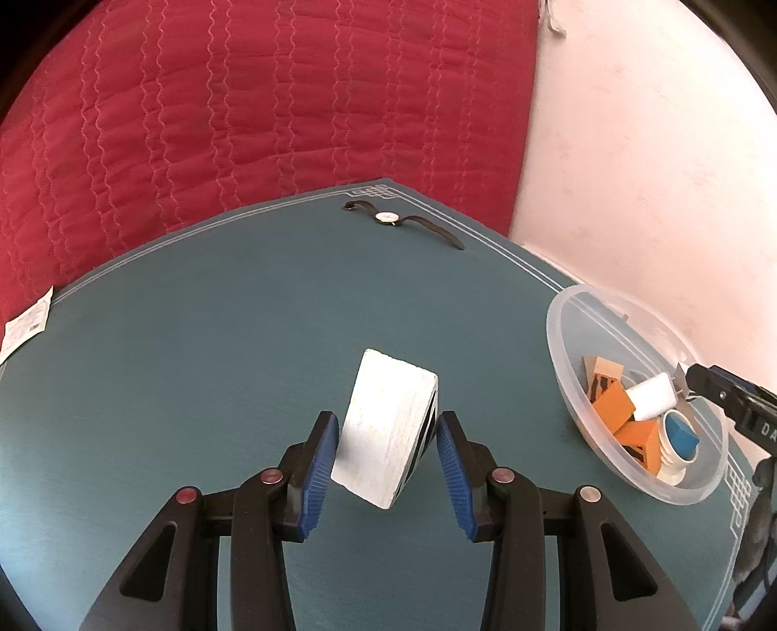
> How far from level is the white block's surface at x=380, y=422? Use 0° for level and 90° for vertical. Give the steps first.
Normal (right, down, forward): [-0.49, -0.18, -0.85]
Up: [0.07, -0.75, -0.66]
Result: 49 degrees
